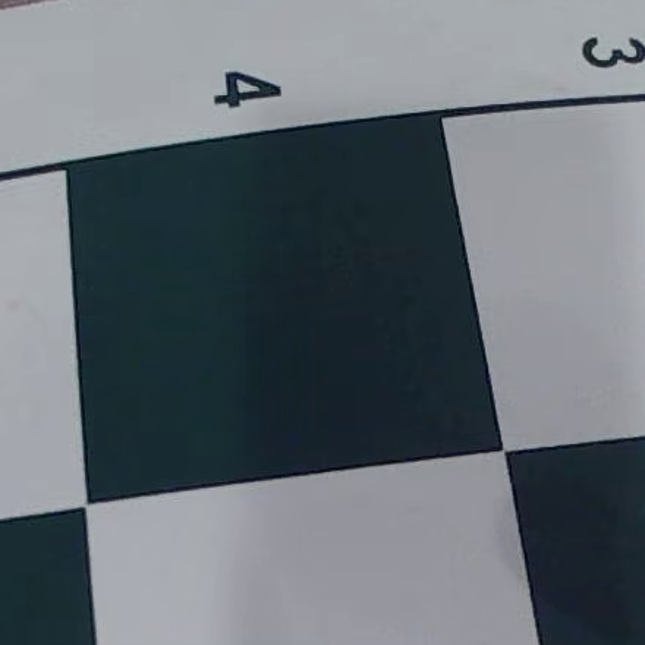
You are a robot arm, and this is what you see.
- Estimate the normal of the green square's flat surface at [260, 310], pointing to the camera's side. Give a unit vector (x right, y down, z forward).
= [-0.03, -0.48, -0.87]
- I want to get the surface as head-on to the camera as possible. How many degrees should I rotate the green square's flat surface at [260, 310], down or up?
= turn it down by 29°
